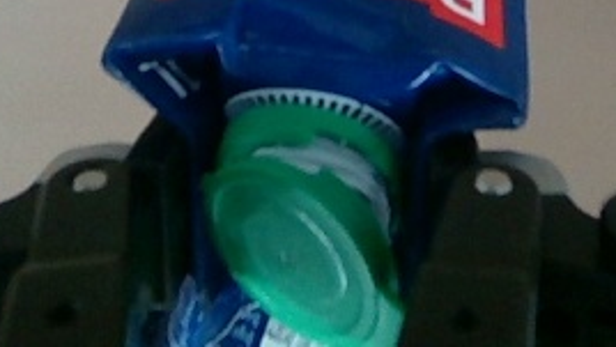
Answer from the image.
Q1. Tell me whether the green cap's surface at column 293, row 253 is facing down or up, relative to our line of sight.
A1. Down

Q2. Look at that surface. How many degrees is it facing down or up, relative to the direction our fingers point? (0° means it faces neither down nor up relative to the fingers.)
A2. Down by 9 deg

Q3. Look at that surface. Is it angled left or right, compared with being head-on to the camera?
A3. Left

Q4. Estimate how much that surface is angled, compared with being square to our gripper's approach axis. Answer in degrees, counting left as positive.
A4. 18

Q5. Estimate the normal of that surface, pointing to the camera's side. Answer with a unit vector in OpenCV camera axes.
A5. x=-0.37, y=0.56, z=-0.74

